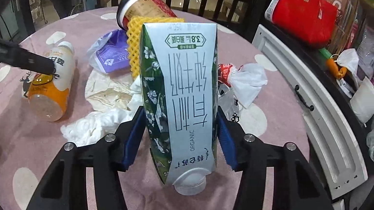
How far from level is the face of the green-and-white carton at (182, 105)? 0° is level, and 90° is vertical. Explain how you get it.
Normal (right, down, forward): x=0.23, y=0.33, z=-0.92
Up: x=0.17, y=-0.61, z=-0.78
Result: 57 deg

